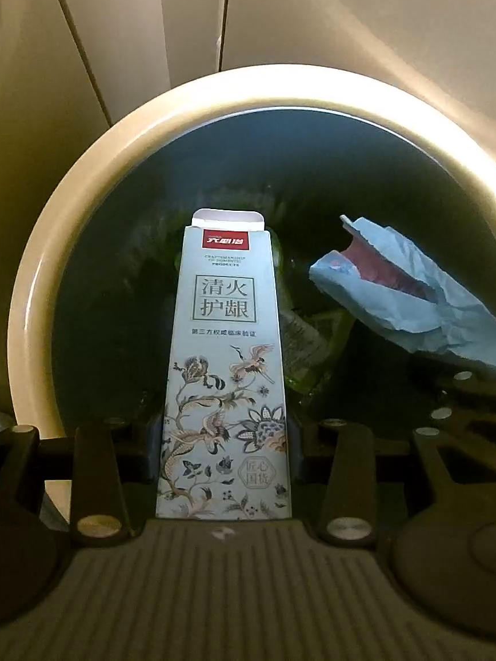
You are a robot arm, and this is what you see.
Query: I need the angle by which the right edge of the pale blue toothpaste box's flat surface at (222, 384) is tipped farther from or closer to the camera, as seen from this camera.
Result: farther by 3 deg
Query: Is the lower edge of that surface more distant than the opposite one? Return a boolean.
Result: false
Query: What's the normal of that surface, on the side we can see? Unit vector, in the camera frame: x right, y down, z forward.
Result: [0.10, -0.60, -0.79]
